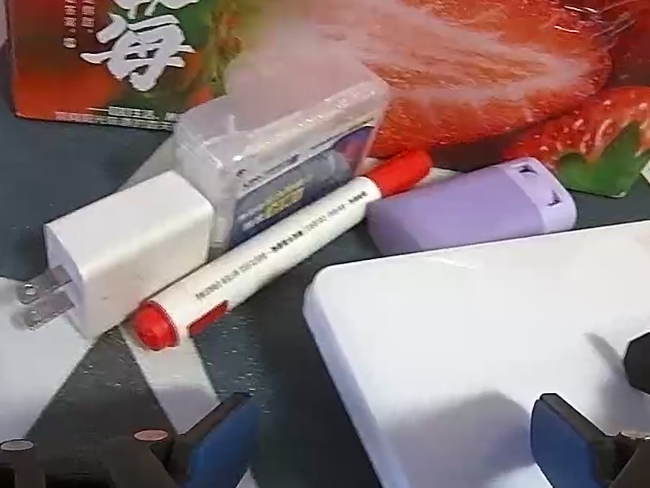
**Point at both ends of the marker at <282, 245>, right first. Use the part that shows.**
<428, 154> and <138, 339>

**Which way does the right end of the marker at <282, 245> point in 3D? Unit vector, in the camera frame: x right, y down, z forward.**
(0.65, -0.44, 0.62)

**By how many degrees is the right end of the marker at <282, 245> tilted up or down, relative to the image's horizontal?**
up by 33 deg

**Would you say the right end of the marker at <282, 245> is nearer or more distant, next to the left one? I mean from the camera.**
more distant

